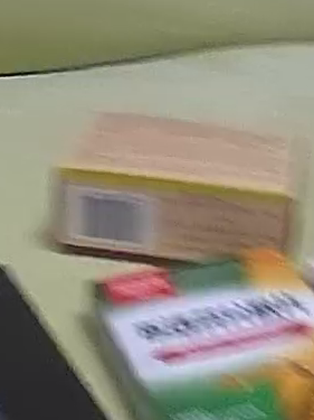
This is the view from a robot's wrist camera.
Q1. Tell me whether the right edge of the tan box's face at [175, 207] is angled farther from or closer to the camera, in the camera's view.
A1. Closer.

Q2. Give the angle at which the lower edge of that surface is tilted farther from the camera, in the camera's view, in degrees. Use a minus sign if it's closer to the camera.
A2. 21

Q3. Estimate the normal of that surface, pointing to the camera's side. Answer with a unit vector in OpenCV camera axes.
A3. (-0.19, 0.36, -0.91)

